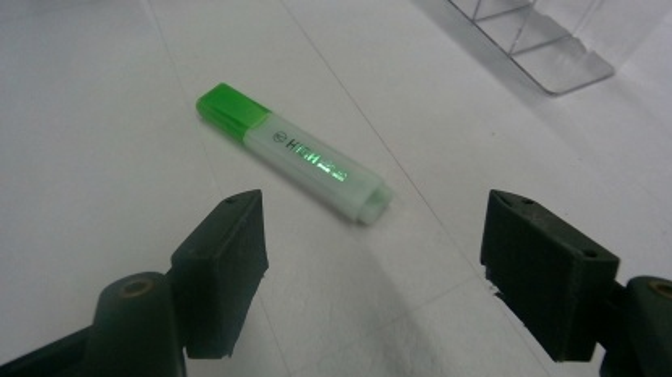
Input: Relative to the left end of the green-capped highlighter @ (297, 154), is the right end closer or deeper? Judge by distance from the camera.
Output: Closer.
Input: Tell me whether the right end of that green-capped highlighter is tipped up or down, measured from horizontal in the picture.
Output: Down.
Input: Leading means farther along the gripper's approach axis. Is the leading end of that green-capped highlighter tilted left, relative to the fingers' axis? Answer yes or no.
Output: Yes.
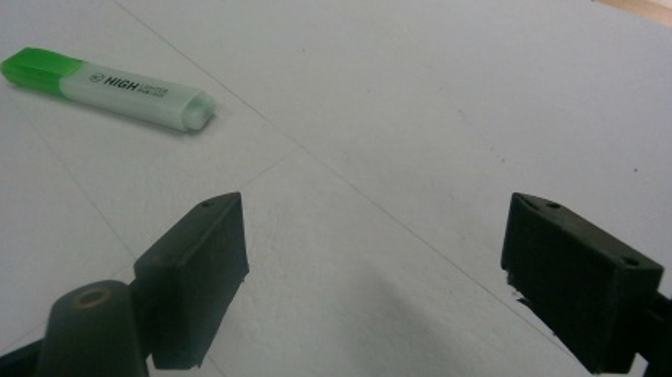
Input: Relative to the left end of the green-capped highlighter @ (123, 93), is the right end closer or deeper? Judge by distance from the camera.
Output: Closer.
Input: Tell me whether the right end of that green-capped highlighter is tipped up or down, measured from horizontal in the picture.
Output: Down.
